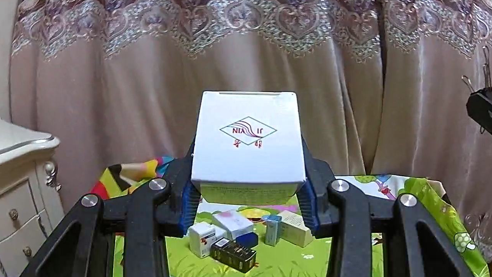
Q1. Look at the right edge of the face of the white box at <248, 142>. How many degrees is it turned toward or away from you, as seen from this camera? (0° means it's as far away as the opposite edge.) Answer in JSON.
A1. {"direction": "toward", "degrees": 2}

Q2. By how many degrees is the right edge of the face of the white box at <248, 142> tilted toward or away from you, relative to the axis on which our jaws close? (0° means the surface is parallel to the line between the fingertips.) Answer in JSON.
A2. {"direction": "toward", "degrees": 3}

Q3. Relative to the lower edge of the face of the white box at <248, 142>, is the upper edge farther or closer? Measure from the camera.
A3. Farther

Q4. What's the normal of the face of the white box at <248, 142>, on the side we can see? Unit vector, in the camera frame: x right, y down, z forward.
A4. [-0.04, -0.42, -0.91]

